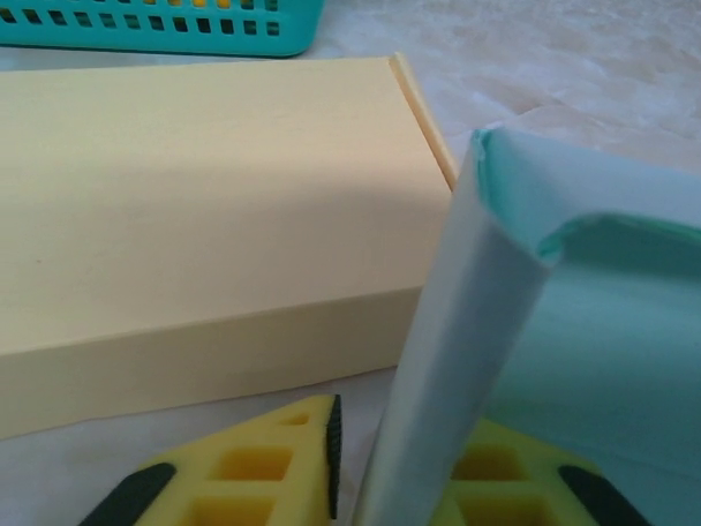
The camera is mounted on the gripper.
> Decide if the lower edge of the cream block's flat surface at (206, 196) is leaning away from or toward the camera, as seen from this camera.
Toward the camera
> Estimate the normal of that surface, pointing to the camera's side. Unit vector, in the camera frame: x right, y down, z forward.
(0.07, -0.58, -0.81)
